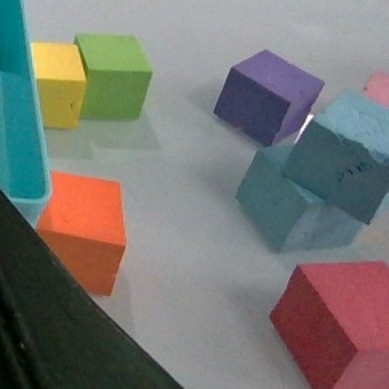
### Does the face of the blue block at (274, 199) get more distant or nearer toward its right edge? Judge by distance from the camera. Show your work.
Normal (right, down, forward): x=-0.84, y=0.12, z=-0.54
Result: Nearer

